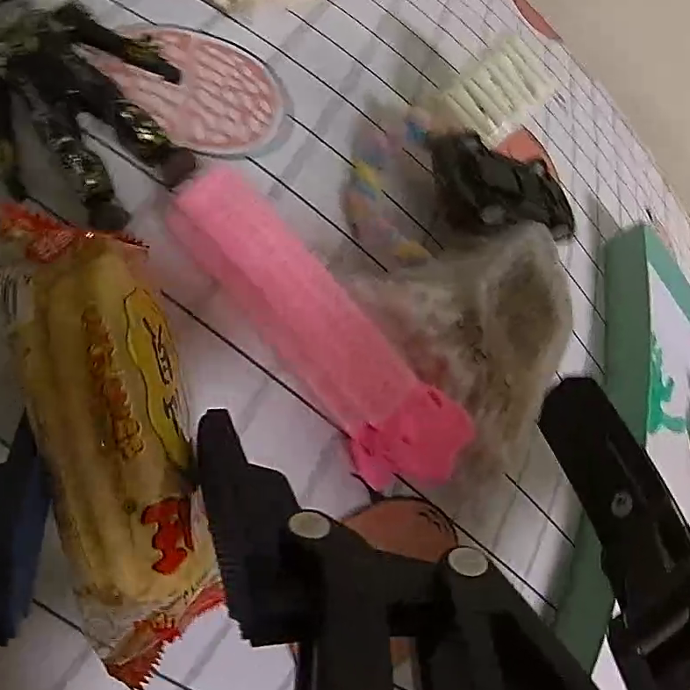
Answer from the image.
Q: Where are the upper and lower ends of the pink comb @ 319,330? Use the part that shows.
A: 188,181 and 440,485
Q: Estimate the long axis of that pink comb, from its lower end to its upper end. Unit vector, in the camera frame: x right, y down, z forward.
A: (-0.63, -0.75, -0.23)
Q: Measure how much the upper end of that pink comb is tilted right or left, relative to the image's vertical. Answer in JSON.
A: {"direction": "left", "degrees": 40}
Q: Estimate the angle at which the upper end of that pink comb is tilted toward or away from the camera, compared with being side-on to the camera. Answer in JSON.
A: {"direction": "toward", "degrees": 12}
